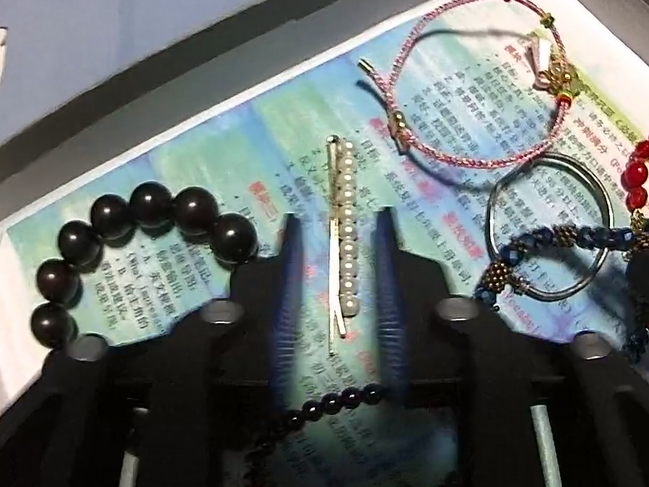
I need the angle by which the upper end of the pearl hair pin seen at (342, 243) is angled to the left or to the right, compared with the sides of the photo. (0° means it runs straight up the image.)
0°
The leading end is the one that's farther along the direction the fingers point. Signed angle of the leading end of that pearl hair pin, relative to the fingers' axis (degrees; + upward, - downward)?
44
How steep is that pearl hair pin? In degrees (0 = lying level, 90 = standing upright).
2°
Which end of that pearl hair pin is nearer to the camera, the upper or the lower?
the lower end
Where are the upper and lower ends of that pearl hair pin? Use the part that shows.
(342, 135) and (343, 349)
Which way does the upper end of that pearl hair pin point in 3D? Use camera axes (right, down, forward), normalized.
x=0.01, y=-0.97, z=0.25
